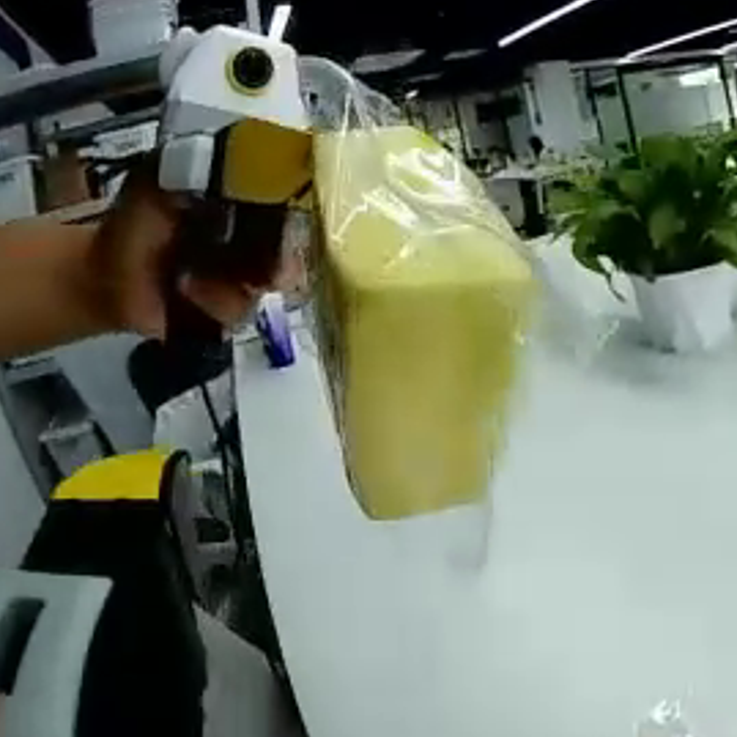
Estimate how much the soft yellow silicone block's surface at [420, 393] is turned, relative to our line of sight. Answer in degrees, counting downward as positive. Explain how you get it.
Normal (right, down, forward): x=-0.03, y=0.70, z=-0.71
Result: 47
